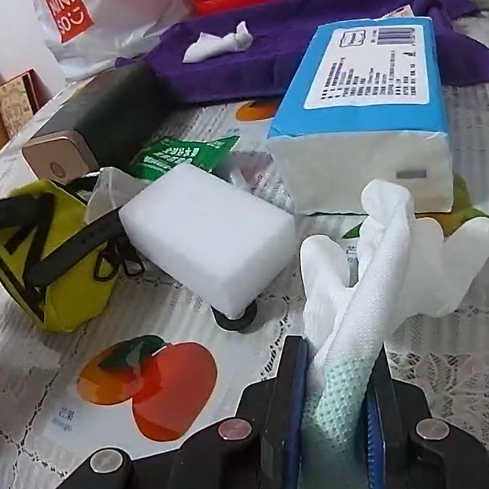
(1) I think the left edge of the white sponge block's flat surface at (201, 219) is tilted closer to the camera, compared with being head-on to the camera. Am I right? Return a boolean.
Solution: False
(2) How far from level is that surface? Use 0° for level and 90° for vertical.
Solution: 5°.
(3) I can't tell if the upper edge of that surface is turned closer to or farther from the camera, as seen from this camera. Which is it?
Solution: Farther.
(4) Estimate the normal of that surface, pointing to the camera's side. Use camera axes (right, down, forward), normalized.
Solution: [-0.30, -0.61, -0.73]
